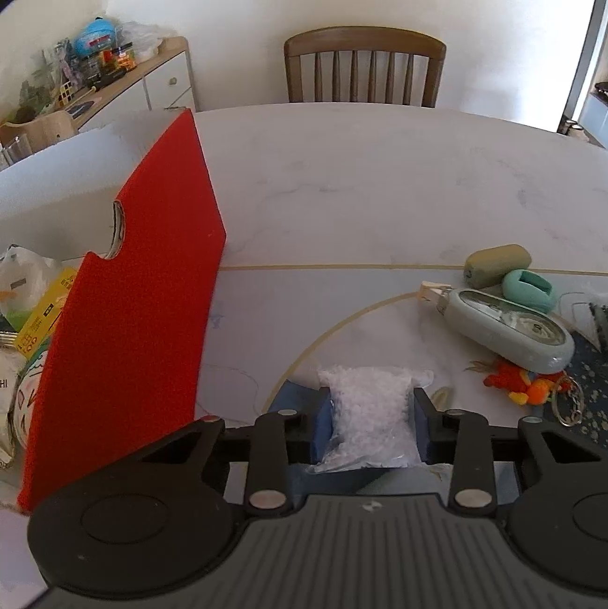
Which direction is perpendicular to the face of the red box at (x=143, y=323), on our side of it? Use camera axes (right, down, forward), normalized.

x=0.99, y=-0.05, z=-0.10

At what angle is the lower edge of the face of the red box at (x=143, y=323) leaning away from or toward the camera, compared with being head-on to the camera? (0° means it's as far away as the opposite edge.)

5 deg toward the camera

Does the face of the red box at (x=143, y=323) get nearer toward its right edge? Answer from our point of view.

No

